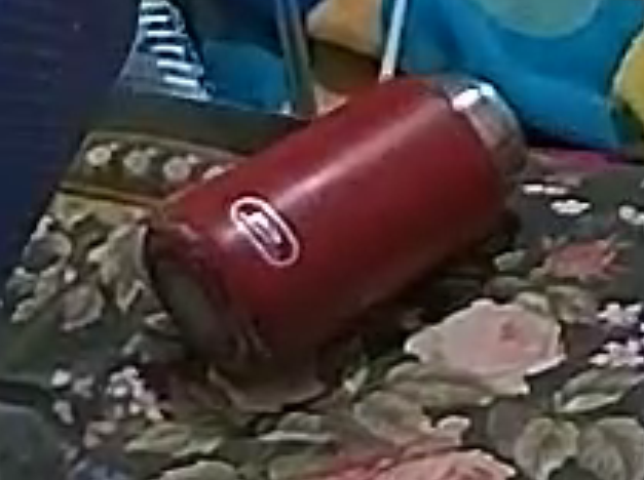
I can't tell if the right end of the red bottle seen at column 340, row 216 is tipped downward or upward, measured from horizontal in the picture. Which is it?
Up.
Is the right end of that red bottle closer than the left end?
Nope.
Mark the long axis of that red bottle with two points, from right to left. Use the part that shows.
column 511, row 109 and column 168, row 319
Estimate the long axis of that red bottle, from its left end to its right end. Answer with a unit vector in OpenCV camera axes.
(0.75, -0.49, 0.45)
